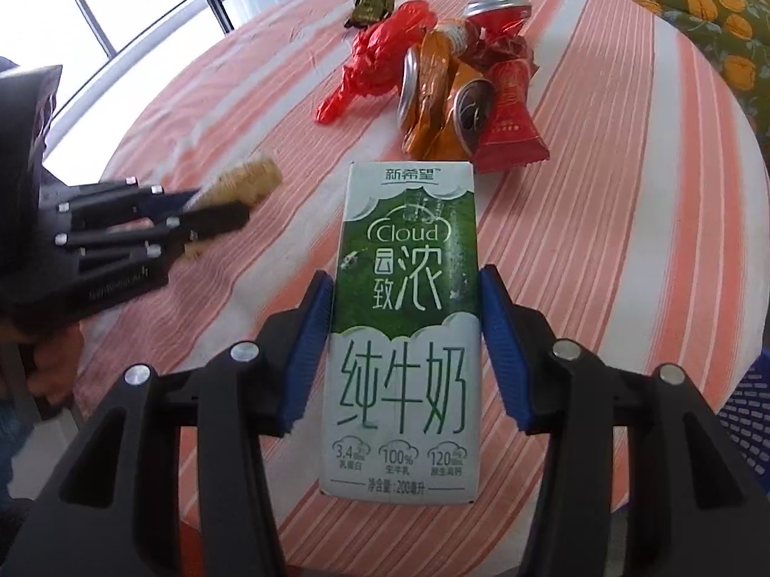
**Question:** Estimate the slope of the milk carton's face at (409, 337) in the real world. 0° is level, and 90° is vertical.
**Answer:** 10 degrees

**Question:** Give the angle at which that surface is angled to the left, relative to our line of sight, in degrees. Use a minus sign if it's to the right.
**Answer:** 3

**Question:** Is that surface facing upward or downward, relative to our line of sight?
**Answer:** up

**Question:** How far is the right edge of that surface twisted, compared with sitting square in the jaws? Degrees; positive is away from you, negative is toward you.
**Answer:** -4

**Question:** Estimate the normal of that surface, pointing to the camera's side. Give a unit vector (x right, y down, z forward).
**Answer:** (-0.11, -0.28, -0.95)

